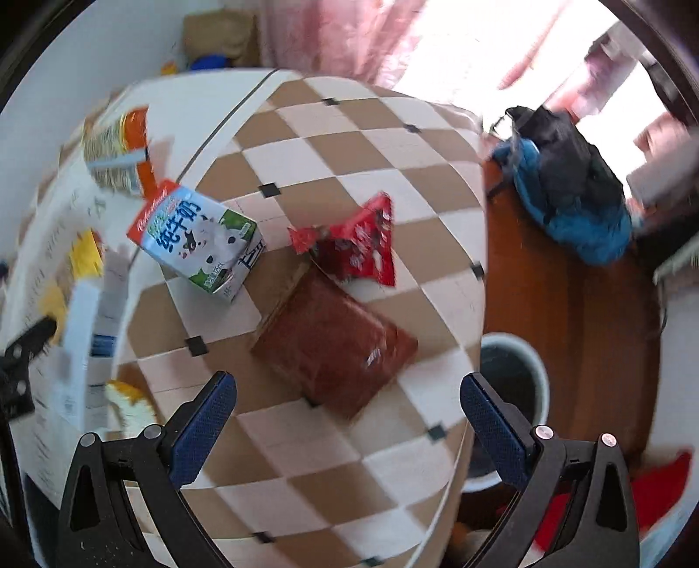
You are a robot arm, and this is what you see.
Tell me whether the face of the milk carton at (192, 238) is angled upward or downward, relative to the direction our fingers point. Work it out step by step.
Normal (right, down, forward): [0.11, -0.24, -0.97]
Fingers: [-0.01, -0.20, 0.98]
Result: Up.
